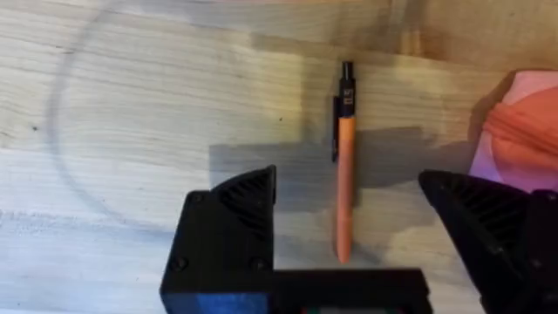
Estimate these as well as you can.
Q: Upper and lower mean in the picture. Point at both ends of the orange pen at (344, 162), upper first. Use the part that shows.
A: (345, 62) and (344, 263)
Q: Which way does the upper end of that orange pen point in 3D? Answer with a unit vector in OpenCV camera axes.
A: [-0.06, -0.95, -0.32]
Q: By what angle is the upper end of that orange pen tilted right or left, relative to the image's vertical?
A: 0 degrees
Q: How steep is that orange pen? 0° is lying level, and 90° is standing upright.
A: 1 degree
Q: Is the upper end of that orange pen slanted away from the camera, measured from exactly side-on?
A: no
